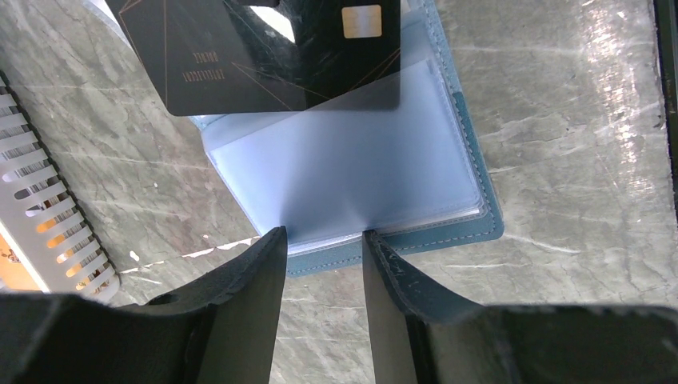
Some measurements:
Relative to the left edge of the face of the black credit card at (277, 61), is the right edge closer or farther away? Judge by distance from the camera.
Closer.

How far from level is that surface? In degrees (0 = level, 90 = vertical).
17 degrees.

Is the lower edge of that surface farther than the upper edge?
Yes.

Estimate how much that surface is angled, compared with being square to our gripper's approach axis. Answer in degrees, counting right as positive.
-4

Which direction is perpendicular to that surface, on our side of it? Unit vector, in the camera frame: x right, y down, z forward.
x=-0.08, y=0.64, z=-0.76

